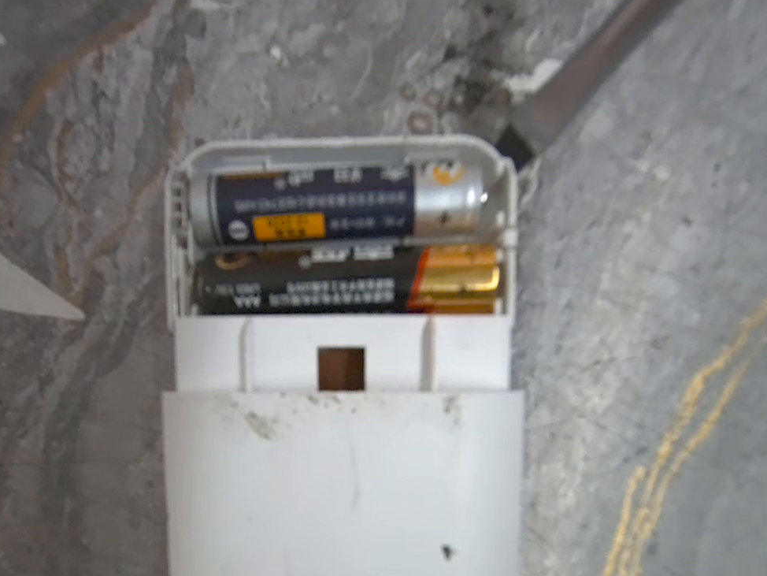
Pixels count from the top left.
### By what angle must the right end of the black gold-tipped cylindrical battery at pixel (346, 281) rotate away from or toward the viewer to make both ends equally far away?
0°

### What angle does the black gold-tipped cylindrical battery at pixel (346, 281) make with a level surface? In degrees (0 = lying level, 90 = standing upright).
0°

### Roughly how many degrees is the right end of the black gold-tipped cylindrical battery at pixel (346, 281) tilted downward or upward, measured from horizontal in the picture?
0°

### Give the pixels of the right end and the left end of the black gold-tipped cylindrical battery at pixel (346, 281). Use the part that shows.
(502, 281) and (191, 282)

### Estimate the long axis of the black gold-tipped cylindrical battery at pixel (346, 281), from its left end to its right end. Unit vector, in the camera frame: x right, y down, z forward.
[1.00, 0.00, 0.06]

